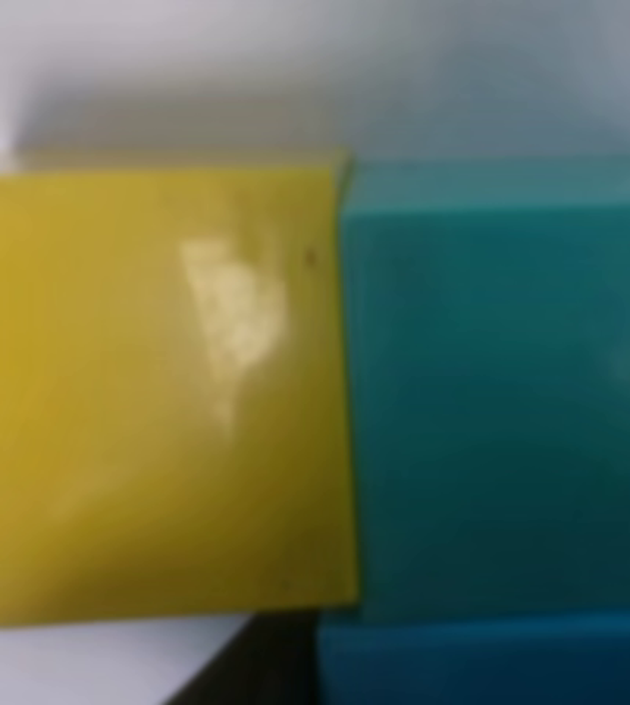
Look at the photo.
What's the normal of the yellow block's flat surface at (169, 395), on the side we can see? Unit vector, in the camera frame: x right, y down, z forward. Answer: x=-0.10, y=0.29, z=-0.95
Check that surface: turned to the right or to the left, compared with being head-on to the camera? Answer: Left
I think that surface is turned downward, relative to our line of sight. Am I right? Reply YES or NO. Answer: YES
